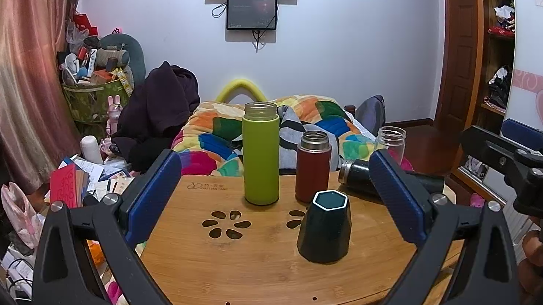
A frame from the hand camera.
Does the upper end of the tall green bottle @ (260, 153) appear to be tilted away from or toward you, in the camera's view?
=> Toward me
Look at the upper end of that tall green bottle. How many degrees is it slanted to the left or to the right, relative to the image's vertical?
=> 4° to the left
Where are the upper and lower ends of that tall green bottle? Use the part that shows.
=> (257, 101) and (264, 205)
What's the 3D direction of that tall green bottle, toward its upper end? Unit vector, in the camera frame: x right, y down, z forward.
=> (-0.04, -0.91, -0.42)
